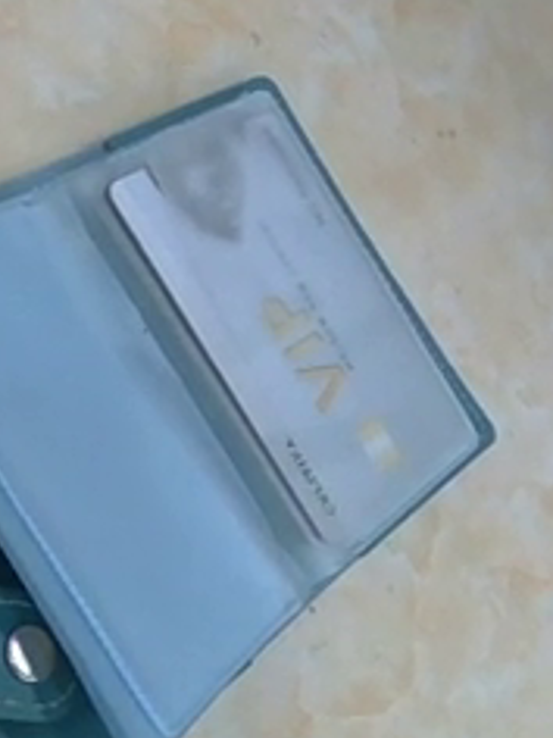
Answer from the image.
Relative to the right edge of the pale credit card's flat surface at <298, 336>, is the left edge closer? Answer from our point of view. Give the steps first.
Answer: Normal (right, down, forward): x=0.61, y=-0.33, z=-0.72
Result: Yes.
